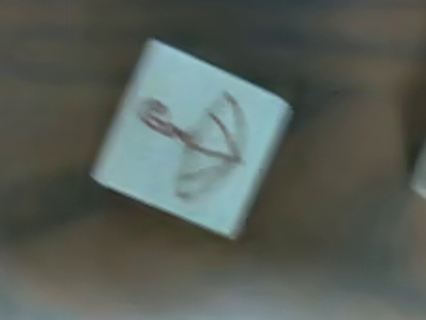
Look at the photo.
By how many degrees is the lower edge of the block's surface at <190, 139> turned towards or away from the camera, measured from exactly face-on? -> Towards the camera by 3°
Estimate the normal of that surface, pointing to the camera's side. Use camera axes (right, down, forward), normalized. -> x=0.02, y=-0.02, z=-1.00
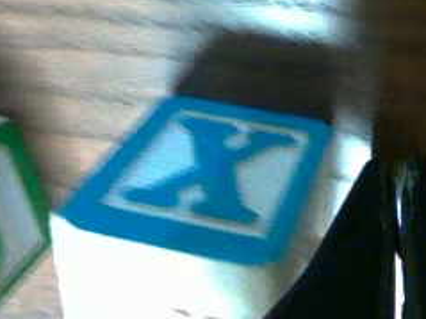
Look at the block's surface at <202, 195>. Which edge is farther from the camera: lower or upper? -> The upper edge
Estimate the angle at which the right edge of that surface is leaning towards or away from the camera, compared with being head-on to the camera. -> Towards the camera by 11°
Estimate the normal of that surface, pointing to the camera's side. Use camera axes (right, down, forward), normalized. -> x=-0.13, y=-0.71, z=-0.70
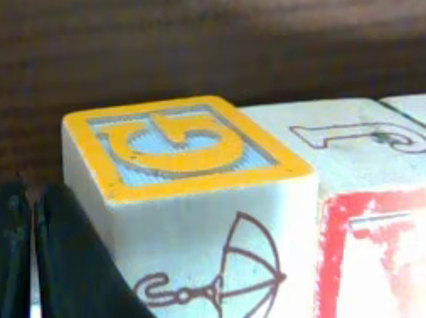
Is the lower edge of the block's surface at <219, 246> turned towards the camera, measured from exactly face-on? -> No
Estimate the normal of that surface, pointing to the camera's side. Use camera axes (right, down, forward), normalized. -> x=0.41, y=0.41, z=-0.82
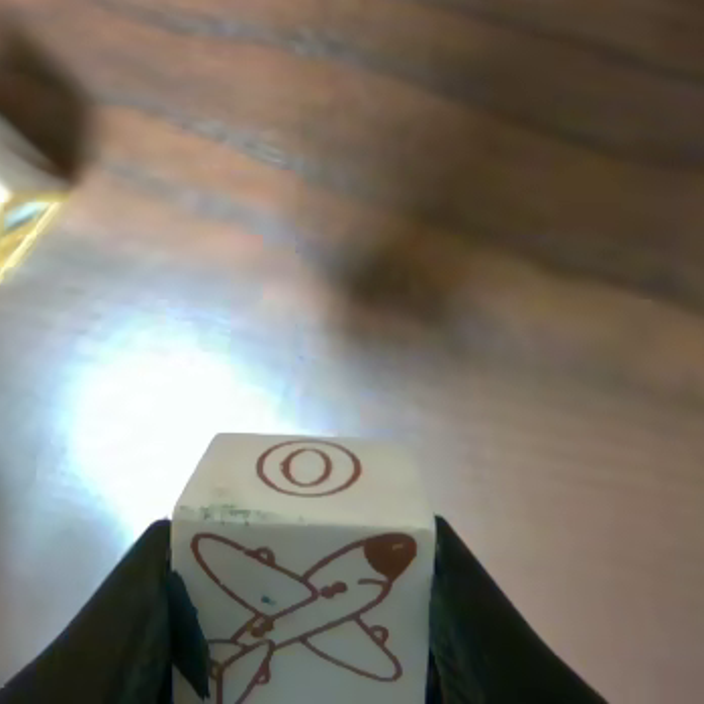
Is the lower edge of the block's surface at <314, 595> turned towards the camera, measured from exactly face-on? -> No
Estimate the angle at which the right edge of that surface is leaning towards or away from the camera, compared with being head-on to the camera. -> Away from the camera by 3°
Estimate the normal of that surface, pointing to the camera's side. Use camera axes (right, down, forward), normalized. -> x=0.10, y=0.21, z=-0.97
